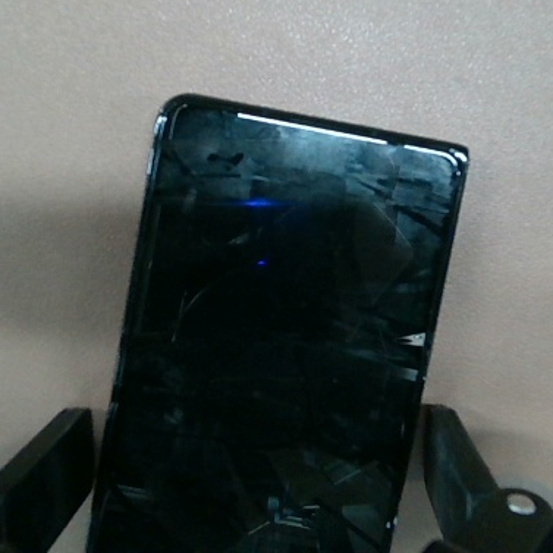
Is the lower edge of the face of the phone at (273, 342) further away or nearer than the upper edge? Further away.
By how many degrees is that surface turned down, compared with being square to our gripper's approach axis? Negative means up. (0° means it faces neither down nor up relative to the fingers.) 0
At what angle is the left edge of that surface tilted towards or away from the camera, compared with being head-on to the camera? 0°.
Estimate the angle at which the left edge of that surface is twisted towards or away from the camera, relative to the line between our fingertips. Towards the camera by 2°.
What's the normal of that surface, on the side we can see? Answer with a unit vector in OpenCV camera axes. (0.00, 0.21, -0.98)
